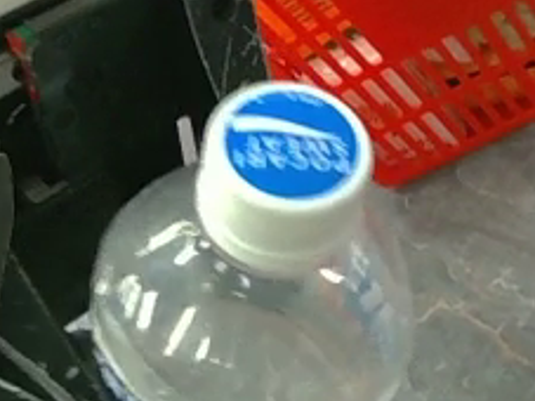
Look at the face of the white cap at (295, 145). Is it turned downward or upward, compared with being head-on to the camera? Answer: Upward.
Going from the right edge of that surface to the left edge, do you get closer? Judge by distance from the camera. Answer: Yes.
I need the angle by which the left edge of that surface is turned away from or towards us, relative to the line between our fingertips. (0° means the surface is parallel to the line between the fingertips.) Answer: Towards us by 7 degrees.
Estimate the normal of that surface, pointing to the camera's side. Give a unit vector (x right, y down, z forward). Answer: [0.11, -0.51, -0.85]
